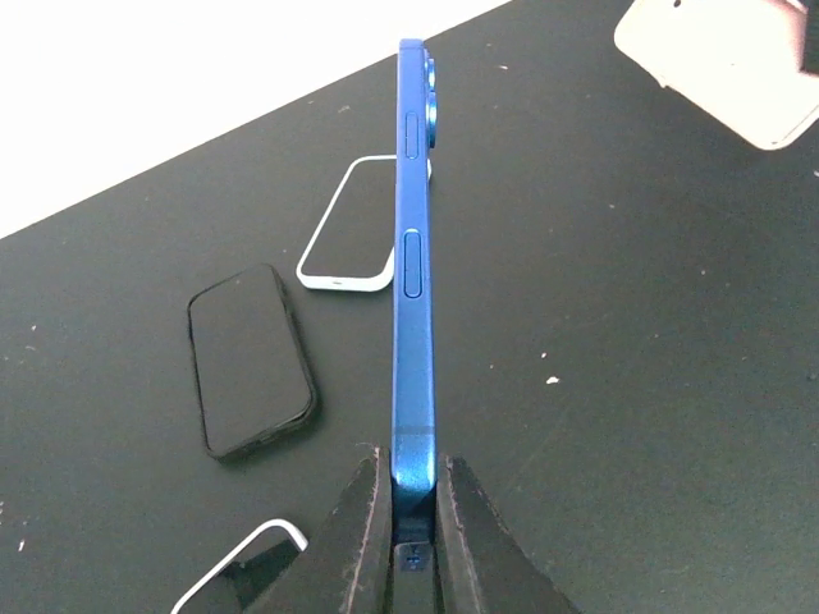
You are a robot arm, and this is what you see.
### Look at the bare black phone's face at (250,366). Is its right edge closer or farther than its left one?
closer

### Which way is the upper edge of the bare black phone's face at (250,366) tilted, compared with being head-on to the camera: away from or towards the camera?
away

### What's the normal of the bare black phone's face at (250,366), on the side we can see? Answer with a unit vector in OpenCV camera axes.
[-0.23, -0.61, -0.76]

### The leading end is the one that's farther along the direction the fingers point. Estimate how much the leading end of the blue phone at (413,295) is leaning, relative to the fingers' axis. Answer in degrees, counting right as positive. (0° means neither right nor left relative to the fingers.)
0

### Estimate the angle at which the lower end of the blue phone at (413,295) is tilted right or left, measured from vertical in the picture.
0°

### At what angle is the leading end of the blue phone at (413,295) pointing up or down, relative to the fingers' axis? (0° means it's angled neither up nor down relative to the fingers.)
33° up

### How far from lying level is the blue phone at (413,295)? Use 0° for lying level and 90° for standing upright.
8°

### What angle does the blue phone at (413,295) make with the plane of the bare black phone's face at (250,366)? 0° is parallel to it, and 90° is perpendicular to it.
7°

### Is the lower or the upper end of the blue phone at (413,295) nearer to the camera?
lower

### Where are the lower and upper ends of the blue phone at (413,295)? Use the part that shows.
(411,543) and (415,40)

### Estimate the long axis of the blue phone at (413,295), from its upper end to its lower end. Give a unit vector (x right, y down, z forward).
[-0.01, 0.85, -0.53]

